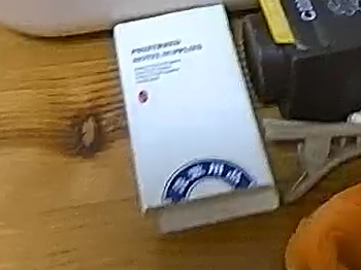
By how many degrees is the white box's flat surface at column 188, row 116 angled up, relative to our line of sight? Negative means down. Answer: 35
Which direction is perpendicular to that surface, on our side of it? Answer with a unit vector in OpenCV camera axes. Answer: [-0.10, -0.56, -0.83]
